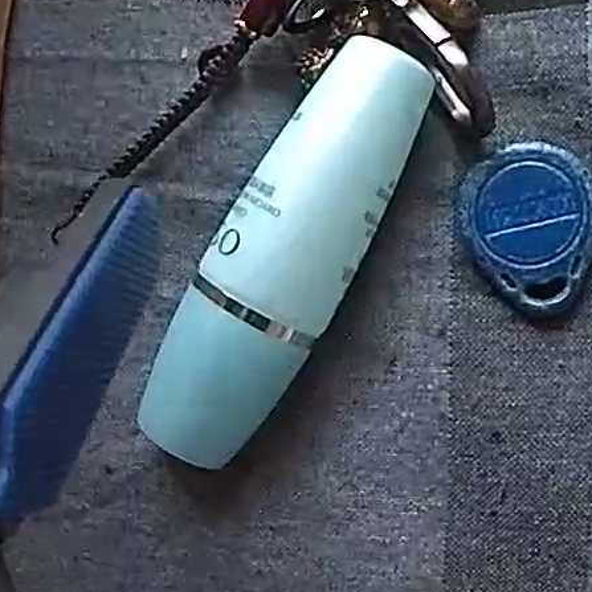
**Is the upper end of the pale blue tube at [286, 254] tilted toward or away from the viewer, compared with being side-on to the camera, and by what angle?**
2 deg toward the viewer

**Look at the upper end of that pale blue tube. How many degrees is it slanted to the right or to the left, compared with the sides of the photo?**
29 deg to the right

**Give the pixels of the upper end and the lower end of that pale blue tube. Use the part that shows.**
[398, 49] and [176, 456]

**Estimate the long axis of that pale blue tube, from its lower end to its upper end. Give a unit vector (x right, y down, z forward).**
[0.47, -0.88, -0.06]

